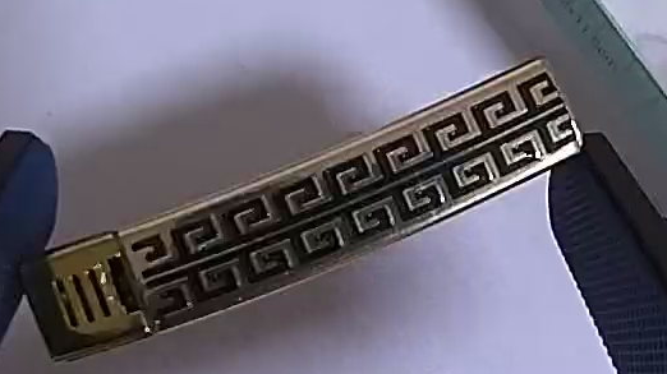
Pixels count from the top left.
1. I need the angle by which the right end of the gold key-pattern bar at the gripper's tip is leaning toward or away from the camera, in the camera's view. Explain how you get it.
Ends: right (566, 97); left (33, 322)
Axis, left to right (right, down, forward): [0.91, -0.40, 0.08]
Result: away by 2 degrees
